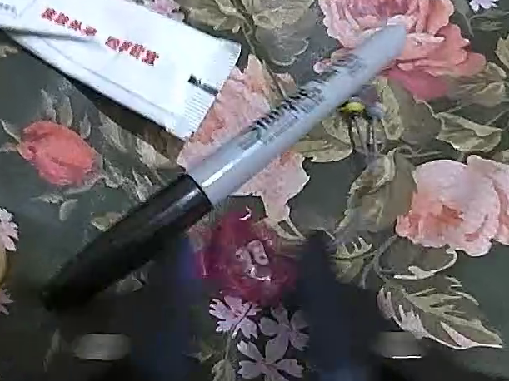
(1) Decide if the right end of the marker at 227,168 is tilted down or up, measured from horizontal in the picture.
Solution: up
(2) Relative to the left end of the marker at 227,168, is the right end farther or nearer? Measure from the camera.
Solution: farther
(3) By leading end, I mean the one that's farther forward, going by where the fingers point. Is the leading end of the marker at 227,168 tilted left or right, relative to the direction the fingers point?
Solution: right
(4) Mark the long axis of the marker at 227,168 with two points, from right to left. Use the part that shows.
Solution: 406,30 and 46,303
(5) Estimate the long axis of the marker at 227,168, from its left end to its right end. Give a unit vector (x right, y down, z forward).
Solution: [0.74, -0.59, 0.31]
